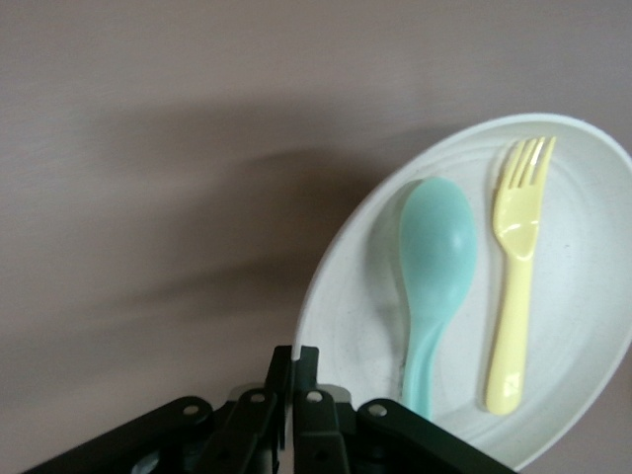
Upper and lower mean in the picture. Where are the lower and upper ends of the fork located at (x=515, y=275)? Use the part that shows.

(x=506, y=416) and (x=523, y=138)

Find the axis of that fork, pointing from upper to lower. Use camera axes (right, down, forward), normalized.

[0.11, 0.95, 0.30]

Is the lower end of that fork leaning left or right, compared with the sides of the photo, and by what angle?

Left by 3 degrees

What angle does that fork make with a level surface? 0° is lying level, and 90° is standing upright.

2 degrees

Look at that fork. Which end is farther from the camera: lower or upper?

Lower

